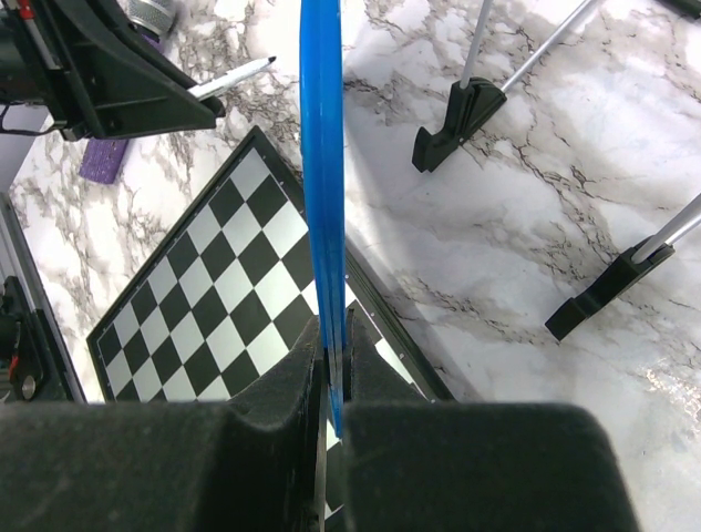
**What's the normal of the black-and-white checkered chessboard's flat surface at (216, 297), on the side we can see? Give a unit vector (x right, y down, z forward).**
(-0.53, -0.15, -0.84)

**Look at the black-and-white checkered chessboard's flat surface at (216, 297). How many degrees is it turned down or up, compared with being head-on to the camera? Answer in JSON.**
{"direction": "up", "degrees": 8}

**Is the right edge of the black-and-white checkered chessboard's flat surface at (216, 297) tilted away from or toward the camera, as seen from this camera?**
toward

